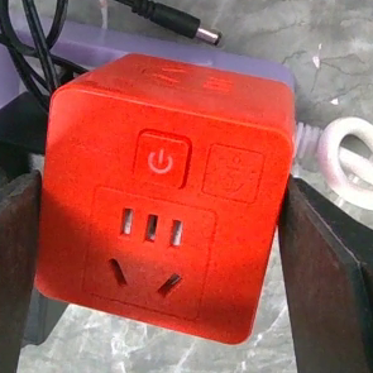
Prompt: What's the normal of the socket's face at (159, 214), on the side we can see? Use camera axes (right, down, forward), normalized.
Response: x=-0.17, y=0.33, z=-0.93

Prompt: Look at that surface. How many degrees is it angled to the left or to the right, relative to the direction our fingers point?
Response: 12 degrees to the left

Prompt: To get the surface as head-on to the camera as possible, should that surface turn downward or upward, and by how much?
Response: turn it 22 degrees upward

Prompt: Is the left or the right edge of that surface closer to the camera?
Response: the right edge

